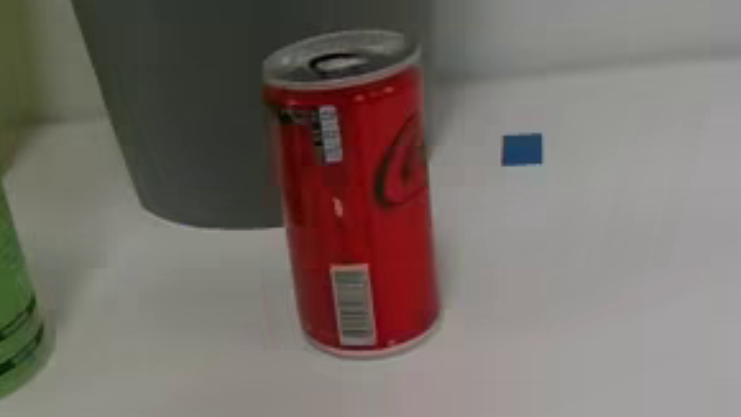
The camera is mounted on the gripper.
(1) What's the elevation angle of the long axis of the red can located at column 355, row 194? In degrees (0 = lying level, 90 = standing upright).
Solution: 87°
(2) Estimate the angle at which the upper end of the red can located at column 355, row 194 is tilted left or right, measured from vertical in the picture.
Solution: left by 4°
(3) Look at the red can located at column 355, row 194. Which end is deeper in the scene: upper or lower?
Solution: the lower end
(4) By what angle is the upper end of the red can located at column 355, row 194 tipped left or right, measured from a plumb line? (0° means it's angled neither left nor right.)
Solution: right by 3°
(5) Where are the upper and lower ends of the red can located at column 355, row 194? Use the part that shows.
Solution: column 345, row 31 and column 365, row 355
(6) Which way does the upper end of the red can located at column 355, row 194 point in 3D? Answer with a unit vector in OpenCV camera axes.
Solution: (-0.06, -0.91, -0.41)
